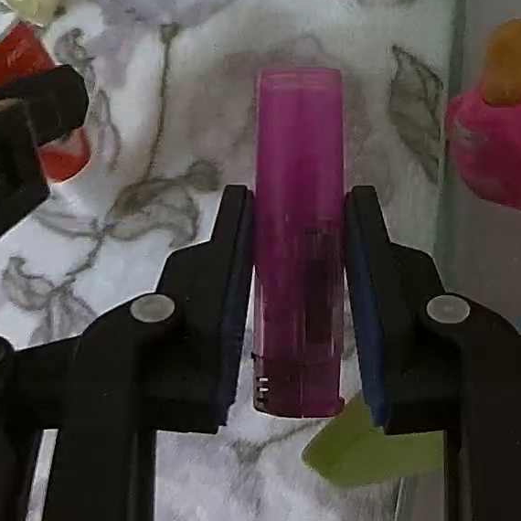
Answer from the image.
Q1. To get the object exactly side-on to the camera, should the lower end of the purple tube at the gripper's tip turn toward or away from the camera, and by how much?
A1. Turn it toward the camera by 4°.

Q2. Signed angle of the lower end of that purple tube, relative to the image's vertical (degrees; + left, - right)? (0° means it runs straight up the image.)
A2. 0

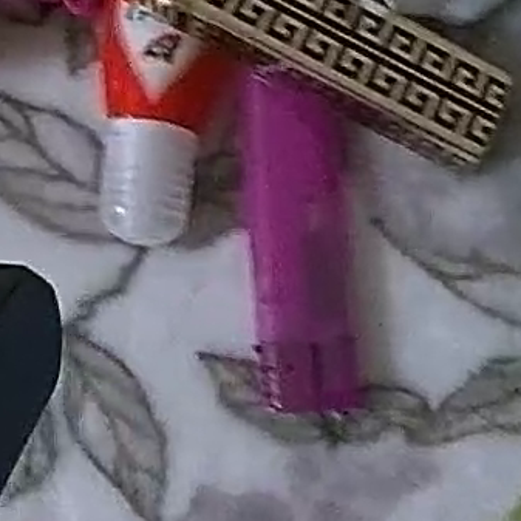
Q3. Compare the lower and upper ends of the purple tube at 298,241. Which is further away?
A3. Upper.

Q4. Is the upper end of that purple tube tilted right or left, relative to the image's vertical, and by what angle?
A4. Left by 5°.

